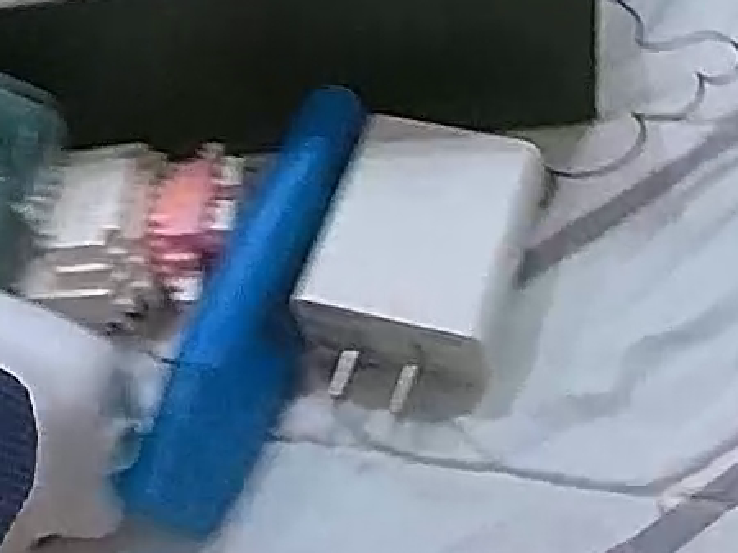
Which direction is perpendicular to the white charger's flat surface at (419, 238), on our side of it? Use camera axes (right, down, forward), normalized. (-0.12, -0.53, -0.84)
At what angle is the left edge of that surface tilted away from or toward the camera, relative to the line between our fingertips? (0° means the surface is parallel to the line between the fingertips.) 4° away
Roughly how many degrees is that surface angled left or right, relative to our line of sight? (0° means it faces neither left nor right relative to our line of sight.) 6° left
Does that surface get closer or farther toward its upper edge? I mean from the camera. Farther
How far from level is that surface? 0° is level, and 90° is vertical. 3°
